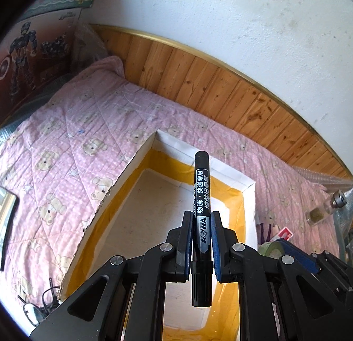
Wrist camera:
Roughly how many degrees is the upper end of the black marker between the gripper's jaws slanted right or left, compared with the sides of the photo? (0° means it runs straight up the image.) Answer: 0 deg.
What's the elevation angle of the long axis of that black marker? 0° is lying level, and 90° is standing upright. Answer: 2 deg.
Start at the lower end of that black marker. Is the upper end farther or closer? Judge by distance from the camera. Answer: Farther.
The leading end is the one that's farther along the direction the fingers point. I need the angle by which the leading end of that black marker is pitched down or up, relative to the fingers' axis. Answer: Up by 38 deg.
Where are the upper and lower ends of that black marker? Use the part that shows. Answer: x=201, y=151 and x=201, y=307
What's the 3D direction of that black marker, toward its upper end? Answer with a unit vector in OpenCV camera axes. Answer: [0.09, -0.79, 0.60]
